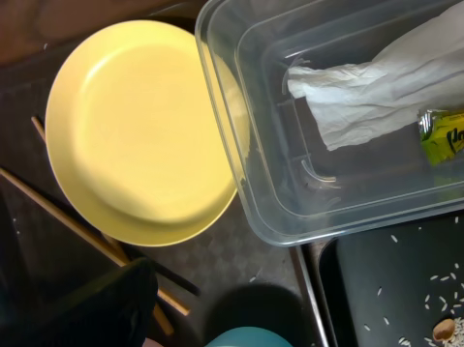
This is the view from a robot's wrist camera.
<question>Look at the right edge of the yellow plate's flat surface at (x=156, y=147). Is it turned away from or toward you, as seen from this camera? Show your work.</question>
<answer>Normal (right, down, forward): (-0.37, 0.12, -0.92)
Result: Toward</answer>
